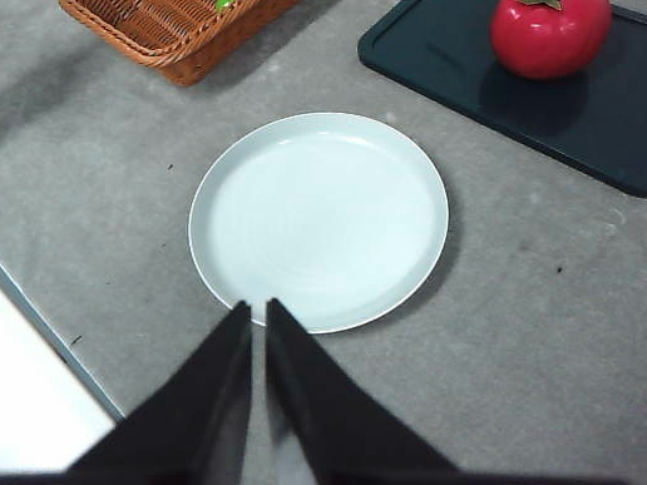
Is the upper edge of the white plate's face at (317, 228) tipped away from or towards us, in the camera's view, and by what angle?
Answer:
Away from us by 30 degrees.
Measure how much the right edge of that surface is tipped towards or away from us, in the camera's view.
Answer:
Towards us by 8 degrees.
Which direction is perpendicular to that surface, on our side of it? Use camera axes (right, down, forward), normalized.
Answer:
(-0.11, -0.47, -0.87)
